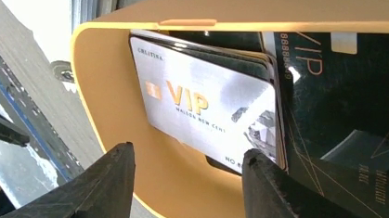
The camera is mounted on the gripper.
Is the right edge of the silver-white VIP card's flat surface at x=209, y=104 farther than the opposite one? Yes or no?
no
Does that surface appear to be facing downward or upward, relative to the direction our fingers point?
up
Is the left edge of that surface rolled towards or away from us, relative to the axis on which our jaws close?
away
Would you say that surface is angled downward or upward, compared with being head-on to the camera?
down
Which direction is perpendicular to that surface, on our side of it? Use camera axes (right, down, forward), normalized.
[-0.66, 0.44, -0.61]
